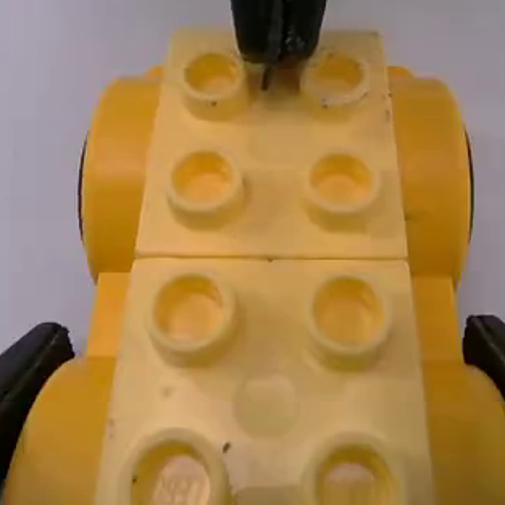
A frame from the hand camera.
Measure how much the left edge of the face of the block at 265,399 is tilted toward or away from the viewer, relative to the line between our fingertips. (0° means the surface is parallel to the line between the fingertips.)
0°.
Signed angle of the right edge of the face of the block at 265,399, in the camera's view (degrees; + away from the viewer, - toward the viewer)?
-1
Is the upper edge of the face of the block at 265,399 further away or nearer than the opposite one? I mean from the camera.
Further away.
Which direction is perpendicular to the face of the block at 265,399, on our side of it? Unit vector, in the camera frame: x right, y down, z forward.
(-0.04, -0.42, -0.91)
